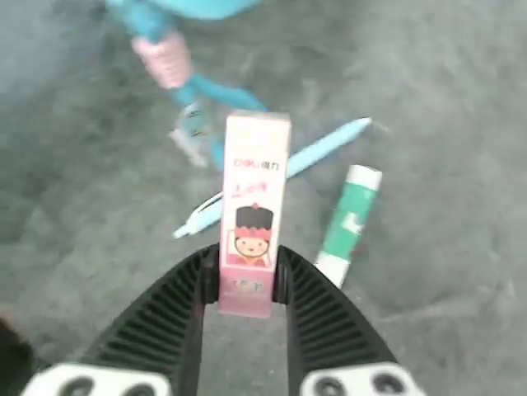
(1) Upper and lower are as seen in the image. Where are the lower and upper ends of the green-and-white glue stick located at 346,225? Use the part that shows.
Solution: 326,283 and 366,167
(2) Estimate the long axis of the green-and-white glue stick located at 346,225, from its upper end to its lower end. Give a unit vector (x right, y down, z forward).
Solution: x=-0.33, y=0.94, z=-0.02
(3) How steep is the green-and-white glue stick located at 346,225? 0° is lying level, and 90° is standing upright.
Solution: 2 deg
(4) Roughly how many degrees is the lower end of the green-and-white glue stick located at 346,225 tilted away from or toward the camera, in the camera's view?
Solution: 1 deg toward
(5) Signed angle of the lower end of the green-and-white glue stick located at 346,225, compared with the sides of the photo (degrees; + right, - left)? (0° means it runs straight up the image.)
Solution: -19
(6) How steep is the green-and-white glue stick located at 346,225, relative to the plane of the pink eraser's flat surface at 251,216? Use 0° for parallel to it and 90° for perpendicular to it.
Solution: 24 deg
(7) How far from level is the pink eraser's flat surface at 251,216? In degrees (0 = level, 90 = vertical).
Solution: 22 deg
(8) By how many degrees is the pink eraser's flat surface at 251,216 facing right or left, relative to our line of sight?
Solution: 5 deg left
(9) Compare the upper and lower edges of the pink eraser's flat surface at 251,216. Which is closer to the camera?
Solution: upper
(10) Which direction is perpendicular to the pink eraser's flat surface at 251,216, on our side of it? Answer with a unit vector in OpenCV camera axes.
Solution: x=-0.04, y=0.39, z=-0.92
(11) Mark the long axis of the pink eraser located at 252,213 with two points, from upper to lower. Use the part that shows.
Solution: 260,112 and 243,316
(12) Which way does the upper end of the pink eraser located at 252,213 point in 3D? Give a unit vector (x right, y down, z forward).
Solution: x=0.09, y=-0.91, z=-0.39
